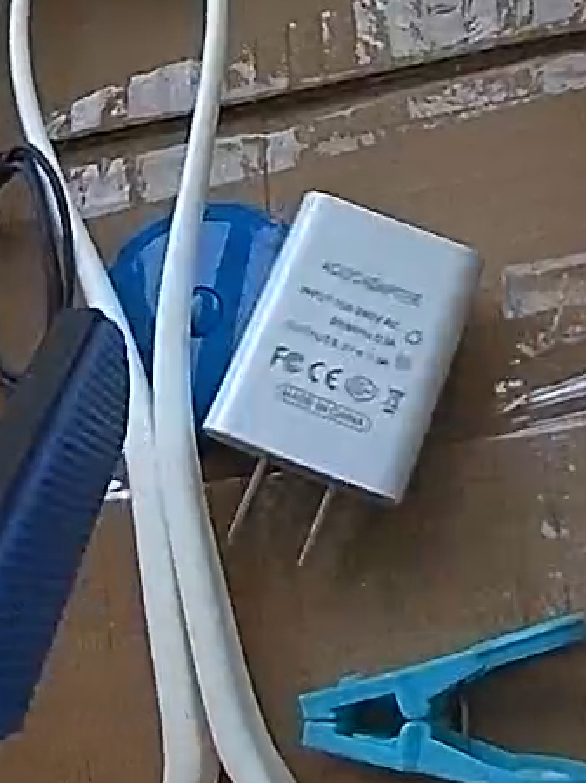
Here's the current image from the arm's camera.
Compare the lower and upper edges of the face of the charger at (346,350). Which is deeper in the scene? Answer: the upper edge
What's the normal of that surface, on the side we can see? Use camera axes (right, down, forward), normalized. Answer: x=0.02, y=-0.22, z=-0.98
